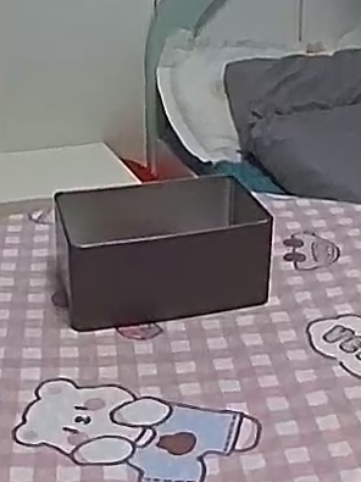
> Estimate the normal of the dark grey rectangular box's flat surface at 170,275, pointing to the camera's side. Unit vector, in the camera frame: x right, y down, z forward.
(0.27, 0.43, -0.86)
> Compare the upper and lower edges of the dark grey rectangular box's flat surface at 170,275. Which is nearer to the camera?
the upper edge
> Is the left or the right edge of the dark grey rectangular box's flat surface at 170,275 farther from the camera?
the right edge
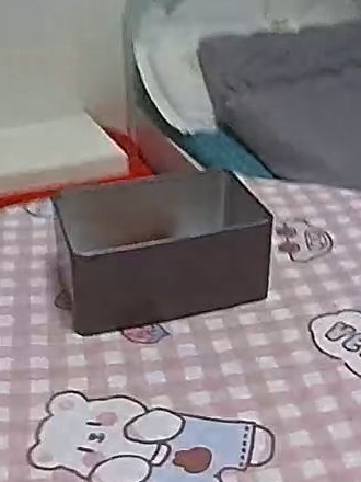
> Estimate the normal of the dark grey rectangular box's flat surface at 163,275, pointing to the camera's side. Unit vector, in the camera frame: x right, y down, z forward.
(0.32, 0.48, -0.82)
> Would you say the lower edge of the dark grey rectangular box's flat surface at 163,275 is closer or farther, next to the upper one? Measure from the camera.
farther
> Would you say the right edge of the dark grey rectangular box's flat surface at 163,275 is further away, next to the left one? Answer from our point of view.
yes
